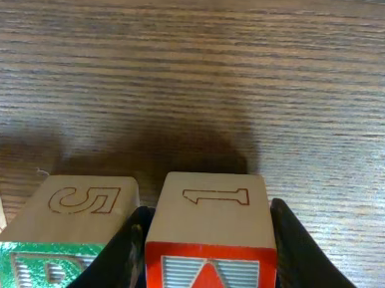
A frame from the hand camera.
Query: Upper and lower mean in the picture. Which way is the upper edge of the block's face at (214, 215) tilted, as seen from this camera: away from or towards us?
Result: Away.
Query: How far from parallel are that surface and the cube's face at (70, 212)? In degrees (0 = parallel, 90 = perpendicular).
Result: 2°.
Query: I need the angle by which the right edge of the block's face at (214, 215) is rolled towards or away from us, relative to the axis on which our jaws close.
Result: 0°.
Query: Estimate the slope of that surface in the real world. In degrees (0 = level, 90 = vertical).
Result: 87°.
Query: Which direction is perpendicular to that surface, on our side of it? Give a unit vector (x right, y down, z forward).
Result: (-0.01, -0.88, -0.47)
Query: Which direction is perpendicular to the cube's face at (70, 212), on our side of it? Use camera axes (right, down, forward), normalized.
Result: (-0.01, -0.86, -0.51)
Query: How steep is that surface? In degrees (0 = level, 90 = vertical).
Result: 85°.
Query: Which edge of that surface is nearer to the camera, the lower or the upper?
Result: Lower.
